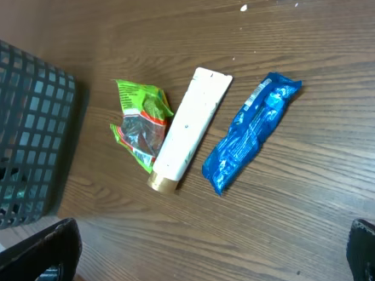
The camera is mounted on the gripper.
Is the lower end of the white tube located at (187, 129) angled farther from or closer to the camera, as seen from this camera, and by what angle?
6° closer to the camera
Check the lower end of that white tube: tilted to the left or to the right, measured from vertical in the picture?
To the left
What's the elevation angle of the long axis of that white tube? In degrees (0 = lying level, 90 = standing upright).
9°
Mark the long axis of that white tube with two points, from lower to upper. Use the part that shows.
(158, 190) and (215, 68)
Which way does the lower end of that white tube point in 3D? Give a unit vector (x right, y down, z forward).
[-0.42, 0.90, -0.06]
